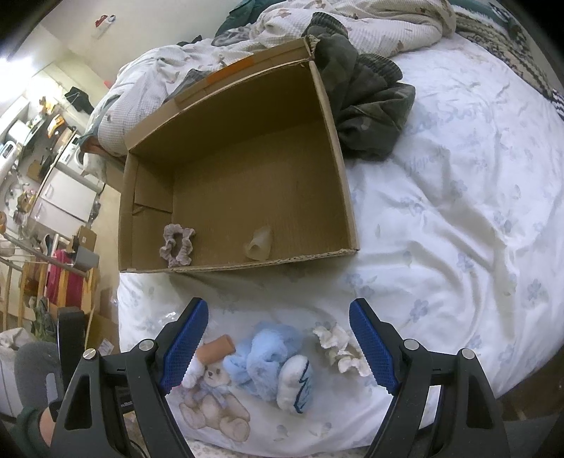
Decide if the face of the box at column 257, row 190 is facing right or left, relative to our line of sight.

Left.

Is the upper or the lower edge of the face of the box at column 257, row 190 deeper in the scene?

The upper edge.

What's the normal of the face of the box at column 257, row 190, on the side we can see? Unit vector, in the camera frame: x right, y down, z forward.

x=-0.36, y=-0.15, z=-0.92

